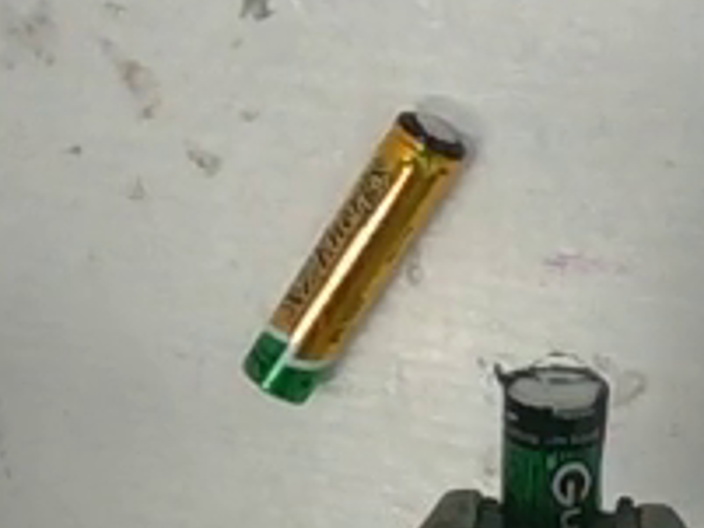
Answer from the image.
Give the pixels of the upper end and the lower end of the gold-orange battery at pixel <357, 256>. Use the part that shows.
<446, 120> and <268, 393>

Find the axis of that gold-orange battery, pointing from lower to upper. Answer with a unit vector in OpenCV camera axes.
[0.52, -0.80, -0.31]

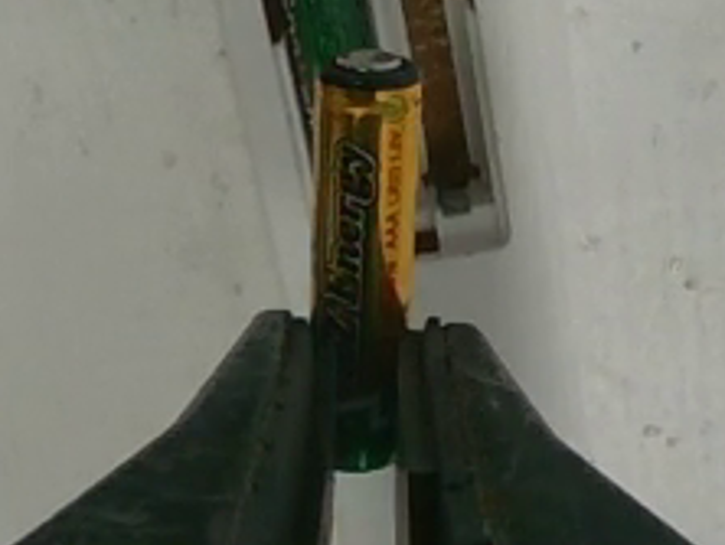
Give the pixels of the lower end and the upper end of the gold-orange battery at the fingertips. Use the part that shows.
<355, 471> and <370, 50>

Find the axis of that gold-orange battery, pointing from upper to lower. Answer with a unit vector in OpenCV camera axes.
[-0.03, 0.93, 0.38]

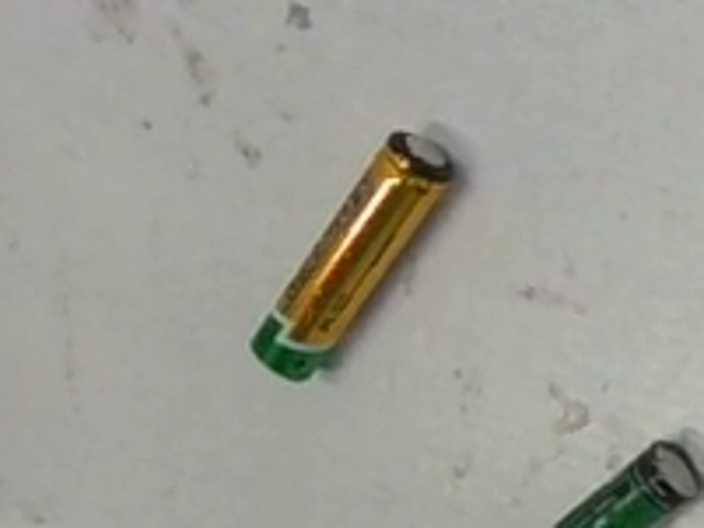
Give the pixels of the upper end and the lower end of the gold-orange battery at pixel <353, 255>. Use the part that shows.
<432, 140> and <274, 370>

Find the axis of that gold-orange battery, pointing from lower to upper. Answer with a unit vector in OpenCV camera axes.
[0.51, -0.75, -0.43]

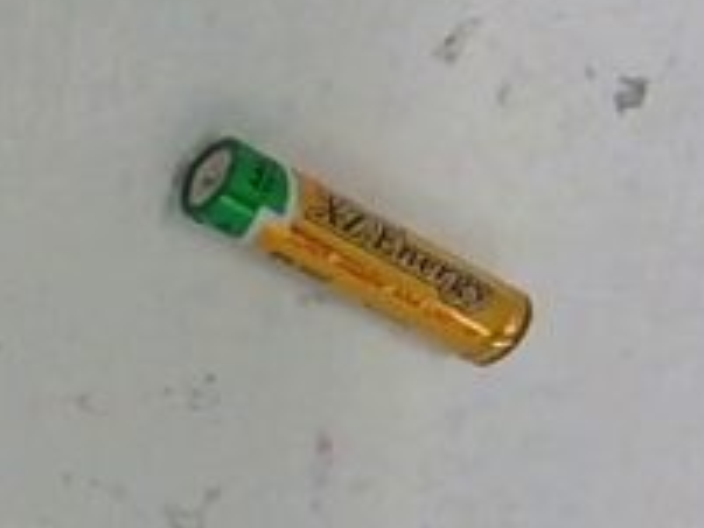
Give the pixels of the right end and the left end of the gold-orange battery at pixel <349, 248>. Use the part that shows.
<521, 337> and <189, 165>

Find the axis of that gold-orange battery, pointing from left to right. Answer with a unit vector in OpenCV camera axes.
[0.74, 0.43, 0.51]

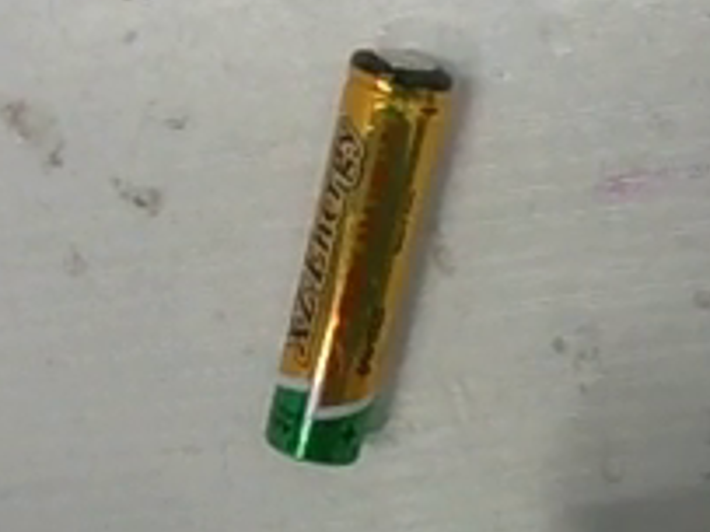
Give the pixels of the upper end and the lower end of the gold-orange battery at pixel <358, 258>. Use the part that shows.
<401, 49> and <316, 463>

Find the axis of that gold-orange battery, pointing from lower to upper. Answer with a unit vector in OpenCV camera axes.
[0.20, -0.94, -0.27]

